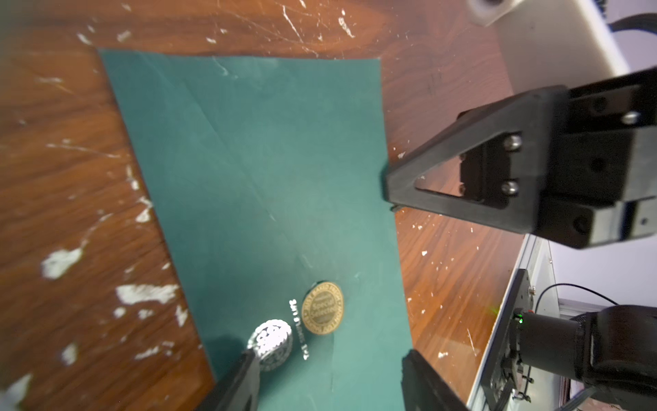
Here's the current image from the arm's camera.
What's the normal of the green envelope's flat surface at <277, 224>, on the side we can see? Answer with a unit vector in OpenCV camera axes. x=0.60, y=-0.09, z=-0.79
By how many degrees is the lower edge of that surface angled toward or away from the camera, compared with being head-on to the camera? toward by 2°
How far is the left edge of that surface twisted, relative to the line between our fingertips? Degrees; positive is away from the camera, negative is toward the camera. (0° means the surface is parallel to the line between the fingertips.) -37
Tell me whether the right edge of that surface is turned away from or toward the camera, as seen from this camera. away
